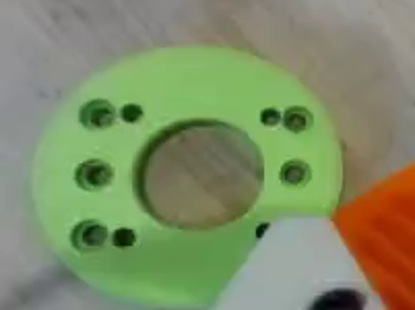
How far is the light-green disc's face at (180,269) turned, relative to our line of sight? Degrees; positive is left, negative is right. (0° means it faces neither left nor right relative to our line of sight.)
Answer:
3
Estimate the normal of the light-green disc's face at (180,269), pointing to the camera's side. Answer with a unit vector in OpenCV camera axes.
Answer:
(-0.04, -0.06, -1.00)
